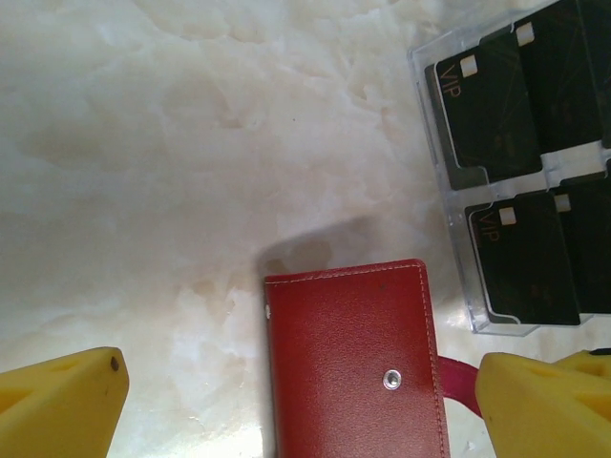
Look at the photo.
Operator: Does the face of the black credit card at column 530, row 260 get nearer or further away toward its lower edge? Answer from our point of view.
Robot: further away
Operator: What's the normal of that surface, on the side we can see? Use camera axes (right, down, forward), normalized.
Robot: [-0.58, 0.15, -0.80]
